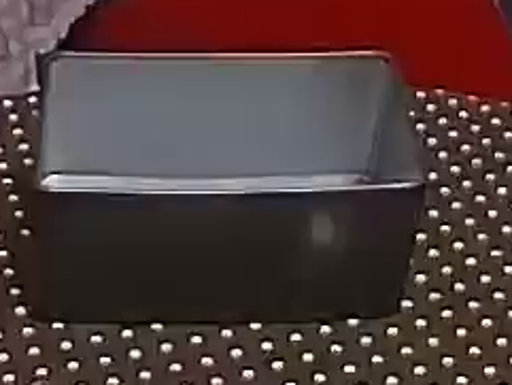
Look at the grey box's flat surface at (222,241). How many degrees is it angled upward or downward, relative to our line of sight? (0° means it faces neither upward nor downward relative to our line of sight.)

41° downward.

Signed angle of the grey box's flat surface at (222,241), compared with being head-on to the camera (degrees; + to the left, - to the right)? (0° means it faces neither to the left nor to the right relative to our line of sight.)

-5

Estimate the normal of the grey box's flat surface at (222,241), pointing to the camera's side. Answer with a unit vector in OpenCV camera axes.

[0.09, 0.62, -0.78]

